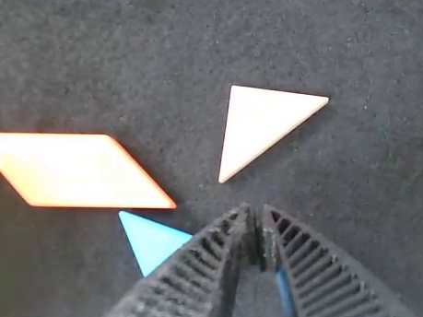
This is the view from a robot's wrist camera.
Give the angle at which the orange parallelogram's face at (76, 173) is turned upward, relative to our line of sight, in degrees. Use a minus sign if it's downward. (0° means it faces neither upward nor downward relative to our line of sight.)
5

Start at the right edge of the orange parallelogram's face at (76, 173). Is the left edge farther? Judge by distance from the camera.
Yes.

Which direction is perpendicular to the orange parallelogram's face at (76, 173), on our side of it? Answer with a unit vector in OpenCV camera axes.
x=-0.18, y=-0.11, z=-0.98

